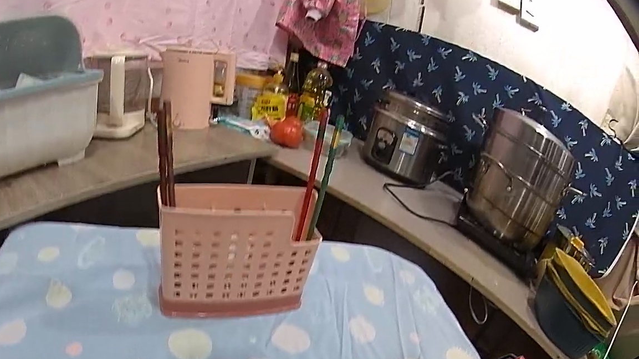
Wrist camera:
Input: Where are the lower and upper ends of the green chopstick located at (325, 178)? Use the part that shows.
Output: (308, 241) and (341, 115)
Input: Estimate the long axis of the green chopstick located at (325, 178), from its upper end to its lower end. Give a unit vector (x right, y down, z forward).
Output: (-0.27, 0.96, 0.05)
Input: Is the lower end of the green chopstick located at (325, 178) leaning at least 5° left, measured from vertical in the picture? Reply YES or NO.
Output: YES
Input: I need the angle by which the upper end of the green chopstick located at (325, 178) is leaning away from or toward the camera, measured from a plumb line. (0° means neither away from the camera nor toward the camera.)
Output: Away from the camera by 17°.
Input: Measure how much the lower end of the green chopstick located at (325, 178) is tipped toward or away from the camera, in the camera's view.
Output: Away from the camera by 3°.
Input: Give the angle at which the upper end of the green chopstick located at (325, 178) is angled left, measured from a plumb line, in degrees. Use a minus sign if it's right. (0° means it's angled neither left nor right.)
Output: 1
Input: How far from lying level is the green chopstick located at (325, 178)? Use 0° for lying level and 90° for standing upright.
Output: 73°.
